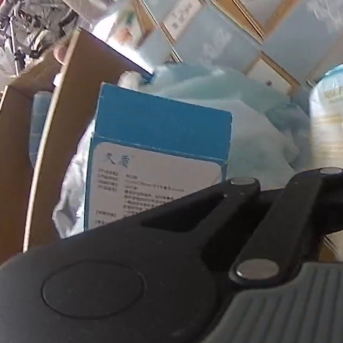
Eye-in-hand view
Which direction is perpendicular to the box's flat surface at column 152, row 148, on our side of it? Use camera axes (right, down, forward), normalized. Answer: (0.00, 0.12, -0.99)
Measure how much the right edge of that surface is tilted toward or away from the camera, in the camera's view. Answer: 3° toward
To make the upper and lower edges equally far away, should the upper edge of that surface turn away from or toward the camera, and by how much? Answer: turn it 3° away from the camera
